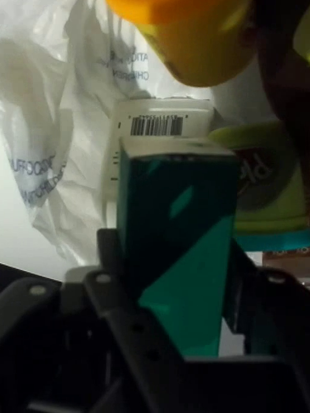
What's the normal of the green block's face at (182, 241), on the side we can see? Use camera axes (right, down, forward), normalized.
(0.16, 0.28, -0.95)
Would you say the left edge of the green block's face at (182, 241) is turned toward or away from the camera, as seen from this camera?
Toward the camera
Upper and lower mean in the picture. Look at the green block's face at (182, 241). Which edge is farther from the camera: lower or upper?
The lower edge
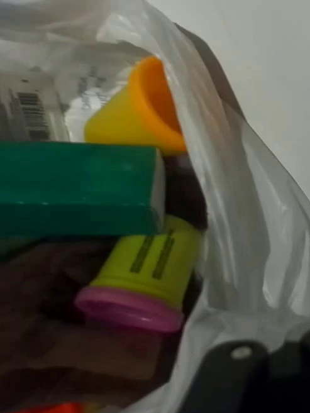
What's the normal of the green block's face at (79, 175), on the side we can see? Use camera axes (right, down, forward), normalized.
(-0.14, -0.40, -0.91)
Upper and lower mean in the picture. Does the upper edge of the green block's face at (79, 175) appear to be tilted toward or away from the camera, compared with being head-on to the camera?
Away from the camera
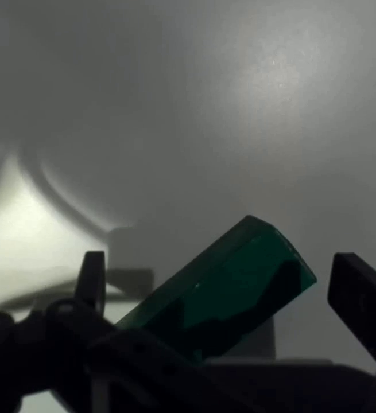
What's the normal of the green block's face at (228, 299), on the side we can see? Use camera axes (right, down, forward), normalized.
(0.12, 0.09, -0.99)
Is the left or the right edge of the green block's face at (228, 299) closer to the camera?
The left edge
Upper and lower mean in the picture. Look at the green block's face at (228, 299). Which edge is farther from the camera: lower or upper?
The lower edge
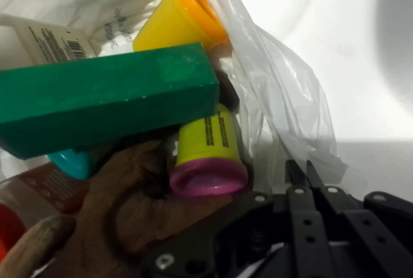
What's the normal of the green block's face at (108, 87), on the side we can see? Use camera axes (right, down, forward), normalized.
(0.09, -0.45, -0.89)
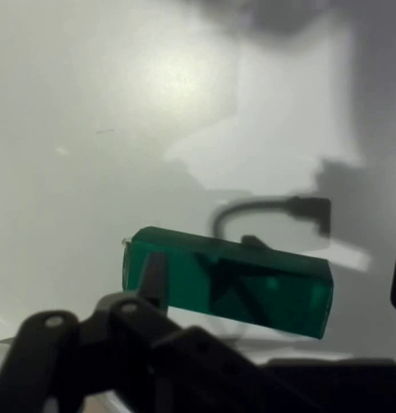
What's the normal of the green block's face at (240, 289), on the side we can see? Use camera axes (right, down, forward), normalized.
(-0.17, 0.20, -0.96)
